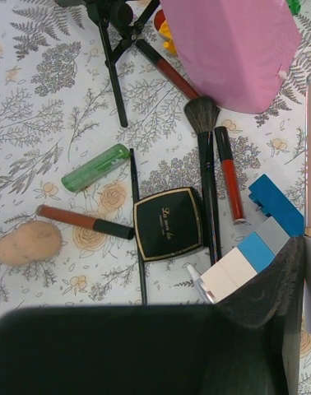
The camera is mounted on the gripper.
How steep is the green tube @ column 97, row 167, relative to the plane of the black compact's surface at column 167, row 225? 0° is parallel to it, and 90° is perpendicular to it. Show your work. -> Ends: left column 65, row 187; right column 127, row 148
Axis, right to left (right, down, forward): (-0.78, 0.58, 0.23)
Other normal: (-0.48, -0.20, -0.86)
Result: 3°.
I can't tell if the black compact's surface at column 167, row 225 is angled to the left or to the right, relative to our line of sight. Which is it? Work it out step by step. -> Normal (right, down, forward): (-0.48, -0.20, -0.86)
Result: To the left.
